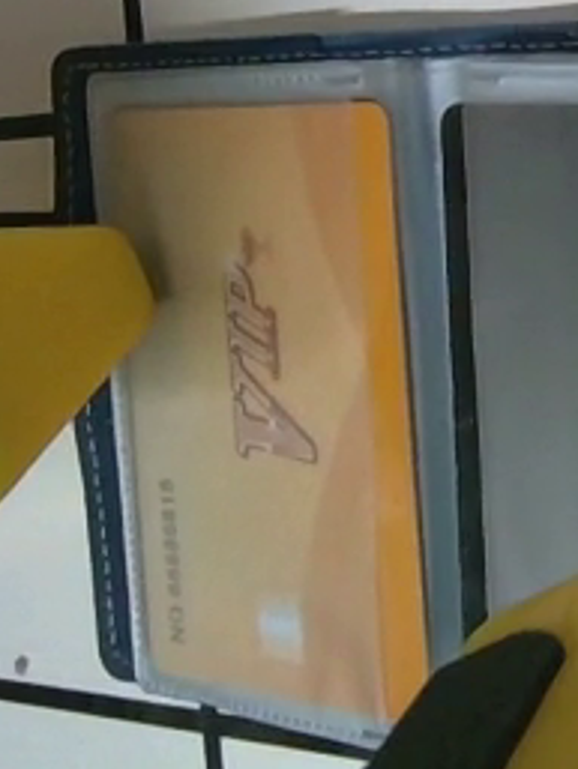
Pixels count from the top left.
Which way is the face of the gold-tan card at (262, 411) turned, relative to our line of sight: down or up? Down
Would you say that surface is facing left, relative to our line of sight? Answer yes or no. Yes
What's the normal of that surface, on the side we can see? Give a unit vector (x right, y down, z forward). [-0.75, 0.25, -0.62]
